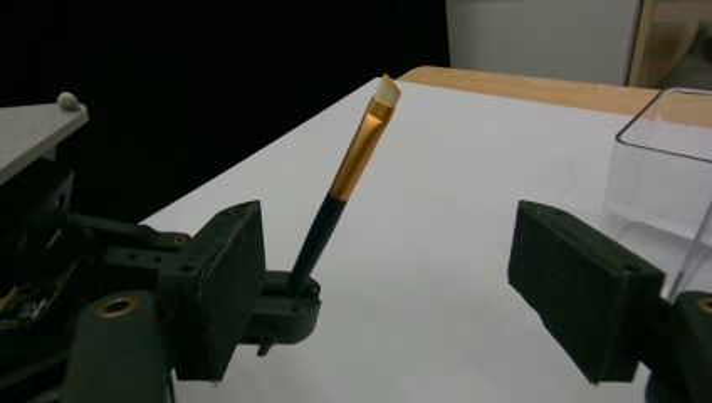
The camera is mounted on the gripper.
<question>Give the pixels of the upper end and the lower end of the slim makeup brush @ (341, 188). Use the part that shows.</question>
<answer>(394, 78) and (289, 296)</answer>
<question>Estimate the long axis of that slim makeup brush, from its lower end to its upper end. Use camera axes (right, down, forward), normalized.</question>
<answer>(0.40, -0.76, -0.52)</answer>
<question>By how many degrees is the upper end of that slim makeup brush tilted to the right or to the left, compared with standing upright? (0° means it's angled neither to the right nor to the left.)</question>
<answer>Right by 39°</answer>
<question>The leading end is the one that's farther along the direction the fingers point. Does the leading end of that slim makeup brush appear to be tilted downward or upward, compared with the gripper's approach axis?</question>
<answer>Down</answer>
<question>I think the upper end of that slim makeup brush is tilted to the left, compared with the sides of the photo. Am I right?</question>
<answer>No</answer>
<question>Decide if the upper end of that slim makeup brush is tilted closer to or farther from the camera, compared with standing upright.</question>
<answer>Closer</answer>
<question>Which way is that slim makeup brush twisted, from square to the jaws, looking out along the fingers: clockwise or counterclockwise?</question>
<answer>CW</answer>
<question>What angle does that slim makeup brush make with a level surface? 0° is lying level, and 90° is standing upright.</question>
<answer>51°</answer>
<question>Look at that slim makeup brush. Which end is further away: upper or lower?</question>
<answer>Lower</answer>
